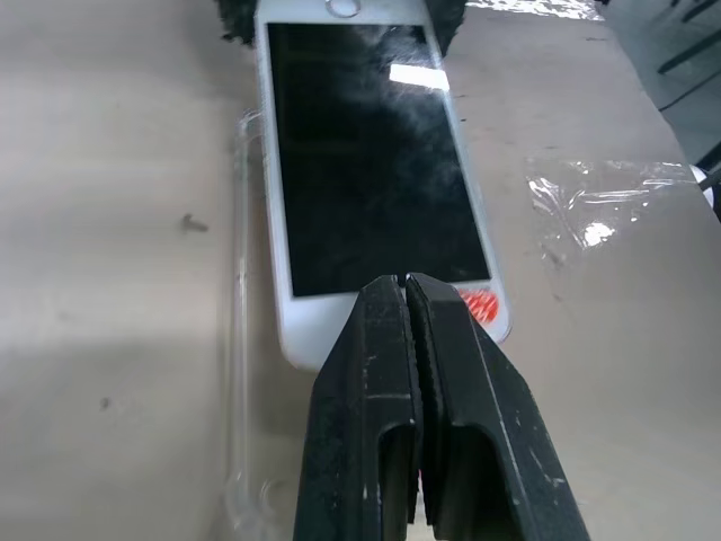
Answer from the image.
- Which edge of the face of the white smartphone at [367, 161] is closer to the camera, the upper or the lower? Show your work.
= Normal (right, down, forward): (0.17, -0.37, -0.91)
Result: Lower
